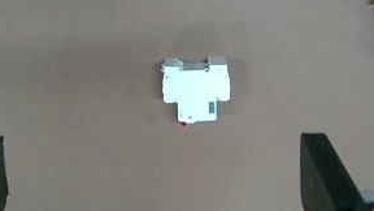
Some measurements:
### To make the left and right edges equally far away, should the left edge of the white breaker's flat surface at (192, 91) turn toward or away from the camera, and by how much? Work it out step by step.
Normal (right, down, forward): (0.00, 0.36, -0.93)
Result: turn it 1° away from the camera

